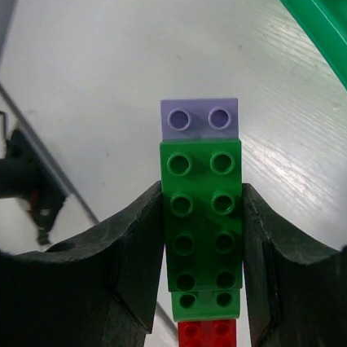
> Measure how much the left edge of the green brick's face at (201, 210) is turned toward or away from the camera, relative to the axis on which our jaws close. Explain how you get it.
Normal (right, down, forward): (-0.13, 0.17, -0.98)
Line between the fingertips: (0.99, 0.01, -0.14)
Result: toward by 1°
